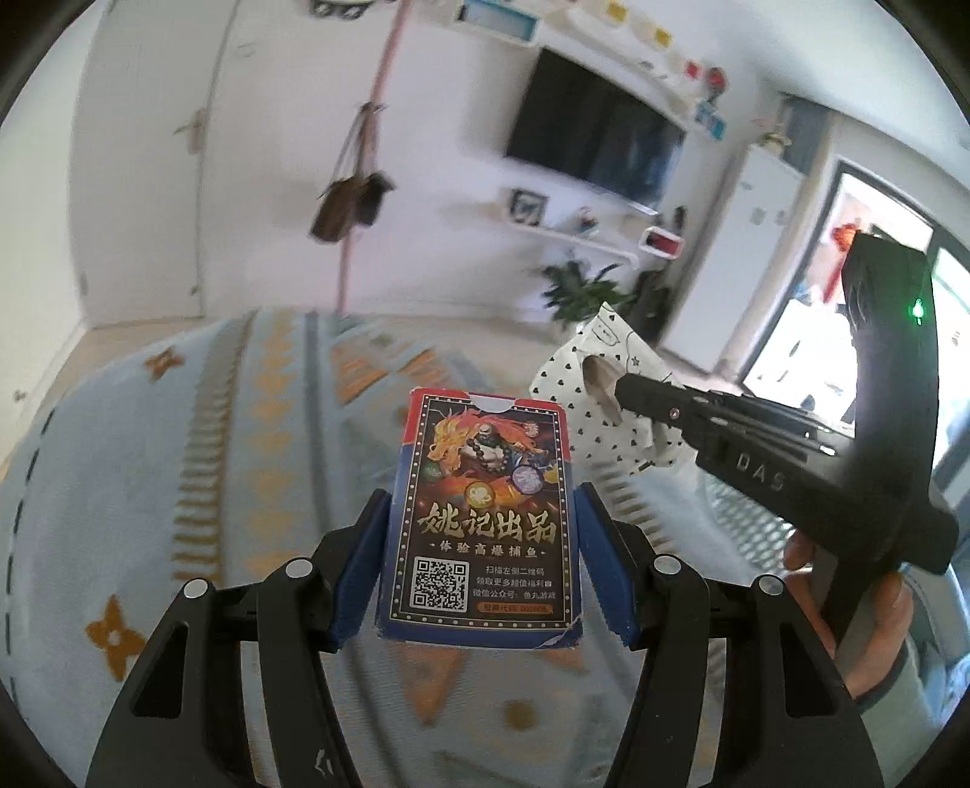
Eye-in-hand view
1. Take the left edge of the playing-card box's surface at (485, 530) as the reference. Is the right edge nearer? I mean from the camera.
no
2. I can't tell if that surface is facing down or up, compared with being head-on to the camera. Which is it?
up
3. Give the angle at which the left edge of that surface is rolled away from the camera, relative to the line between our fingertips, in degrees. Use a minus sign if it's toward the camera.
-7
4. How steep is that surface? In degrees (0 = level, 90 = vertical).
14 degrees
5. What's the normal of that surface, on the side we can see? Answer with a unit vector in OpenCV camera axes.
x=0.14, y=-0.64, z=-0.76
